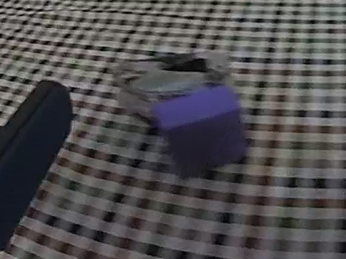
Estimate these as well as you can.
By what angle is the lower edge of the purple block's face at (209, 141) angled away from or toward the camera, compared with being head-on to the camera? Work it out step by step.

Normal (right, down, forward): [0.18, 0.53, -0.83]
Result: 35° away.

